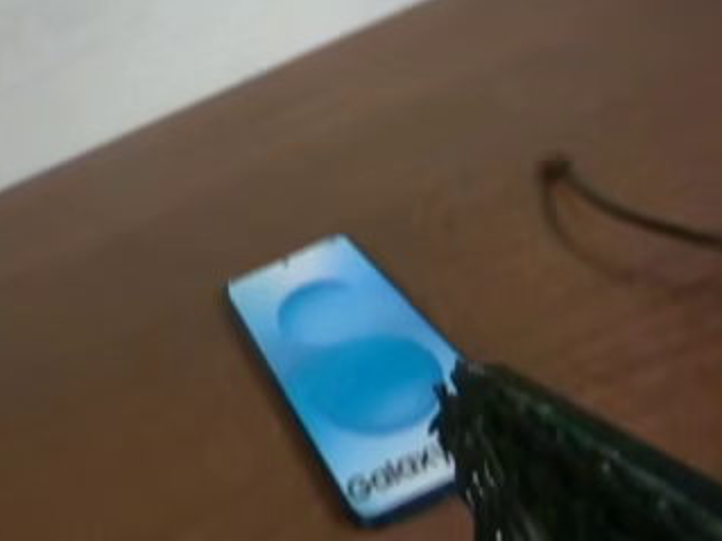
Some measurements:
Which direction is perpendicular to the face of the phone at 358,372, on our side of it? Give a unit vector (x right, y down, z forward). [-0.21, -0.75, -0.63]
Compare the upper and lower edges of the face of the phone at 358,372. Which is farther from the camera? Upper
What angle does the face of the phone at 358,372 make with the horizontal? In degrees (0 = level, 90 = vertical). 1 degree
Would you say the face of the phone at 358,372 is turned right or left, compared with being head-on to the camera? Left
